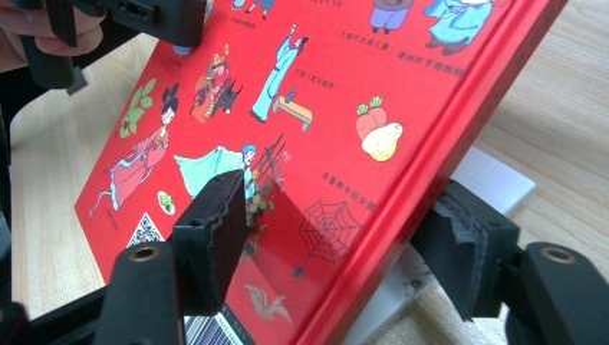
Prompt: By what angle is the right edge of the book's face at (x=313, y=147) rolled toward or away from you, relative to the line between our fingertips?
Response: 35° toward

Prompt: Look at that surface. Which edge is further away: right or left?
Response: Left

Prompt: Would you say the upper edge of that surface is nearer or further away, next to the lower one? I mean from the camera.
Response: Further away

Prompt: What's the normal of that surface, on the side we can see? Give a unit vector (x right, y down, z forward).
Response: (-0.57, -0.22, -0.79)

